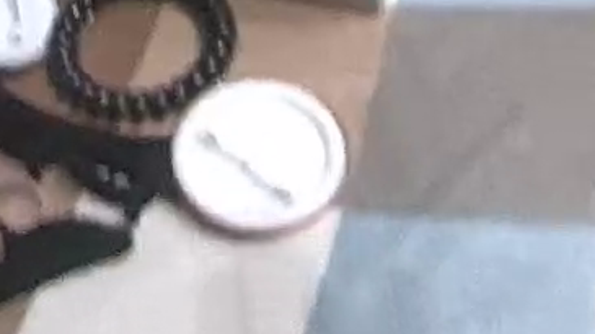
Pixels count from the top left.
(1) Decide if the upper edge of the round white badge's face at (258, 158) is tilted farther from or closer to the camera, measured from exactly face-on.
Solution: Farther
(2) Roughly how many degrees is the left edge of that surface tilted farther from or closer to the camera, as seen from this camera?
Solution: Closer by 5 deg
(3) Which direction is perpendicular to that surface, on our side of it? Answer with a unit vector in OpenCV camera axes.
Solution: (0.12, -0.28, -0.95)
